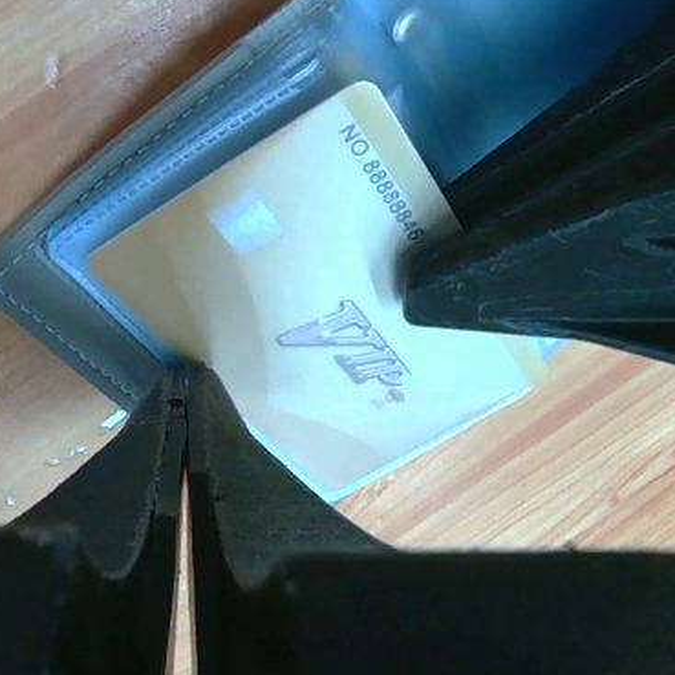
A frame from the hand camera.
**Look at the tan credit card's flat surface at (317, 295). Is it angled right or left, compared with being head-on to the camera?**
right

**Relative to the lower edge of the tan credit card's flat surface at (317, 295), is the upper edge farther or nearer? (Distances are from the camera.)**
nearer

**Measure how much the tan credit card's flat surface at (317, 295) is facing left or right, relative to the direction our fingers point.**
right by 3°

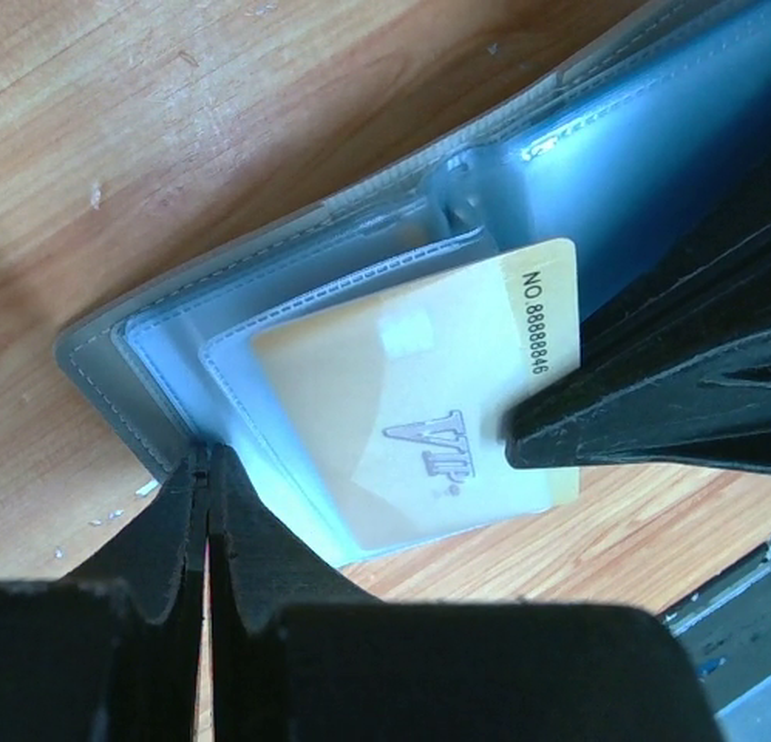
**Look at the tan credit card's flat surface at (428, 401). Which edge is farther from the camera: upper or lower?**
lower

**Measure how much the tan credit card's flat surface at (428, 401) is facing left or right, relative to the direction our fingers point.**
left by 2°

